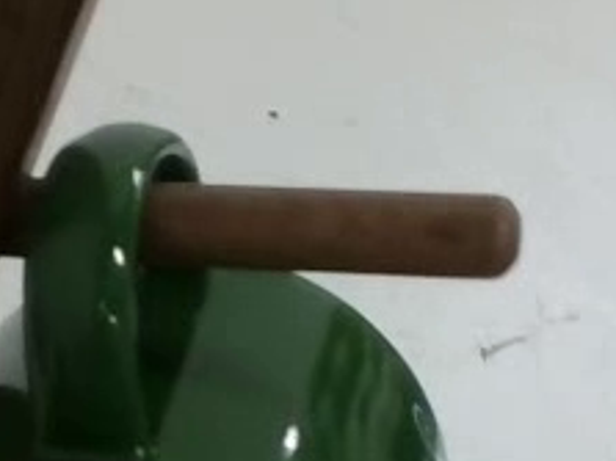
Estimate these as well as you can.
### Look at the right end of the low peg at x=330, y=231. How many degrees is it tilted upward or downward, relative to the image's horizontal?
3 degrees downward

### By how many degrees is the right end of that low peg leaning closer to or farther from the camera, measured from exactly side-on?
11 degrees closer to the camera

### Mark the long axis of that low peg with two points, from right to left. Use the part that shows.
x=520, y=240 and x=145, y=222

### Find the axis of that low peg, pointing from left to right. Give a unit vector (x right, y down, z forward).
[0.98, 0.06, -0.21]

